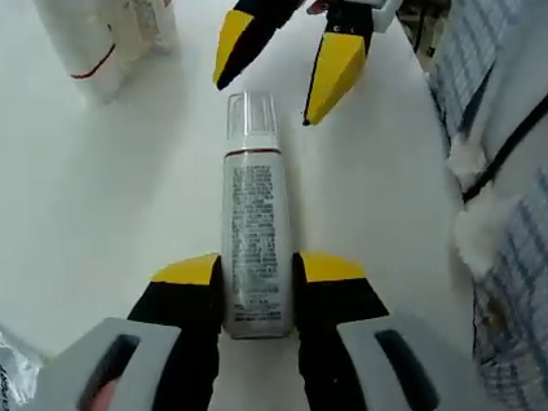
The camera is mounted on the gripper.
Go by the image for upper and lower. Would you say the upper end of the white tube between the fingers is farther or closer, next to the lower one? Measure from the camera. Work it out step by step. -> Ends: upper (250, 94); lower (259, 337)
Axis, lower to upper (right, down, forward): [-0.07, -0.92, 0.39]
Result: Farther.
